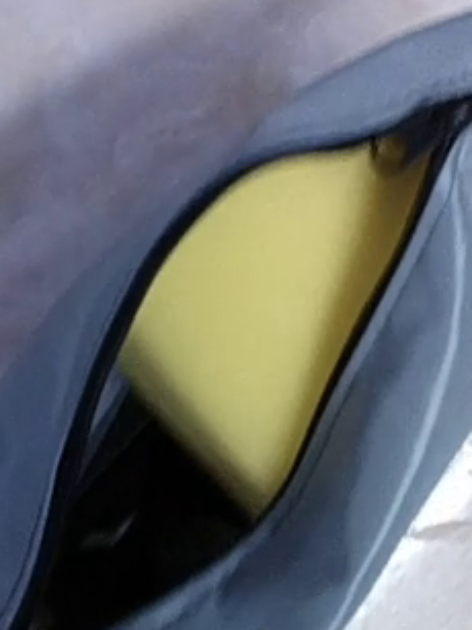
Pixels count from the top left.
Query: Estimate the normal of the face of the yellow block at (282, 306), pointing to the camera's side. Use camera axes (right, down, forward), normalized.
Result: x=0.26, y=-0.11, z=-0.96
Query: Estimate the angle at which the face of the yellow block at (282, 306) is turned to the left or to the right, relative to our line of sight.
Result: 19° to the right
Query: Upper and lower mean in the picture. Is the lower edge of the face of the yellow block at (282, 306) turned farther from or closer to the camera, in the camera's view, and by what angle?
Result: 7° closer to the camera
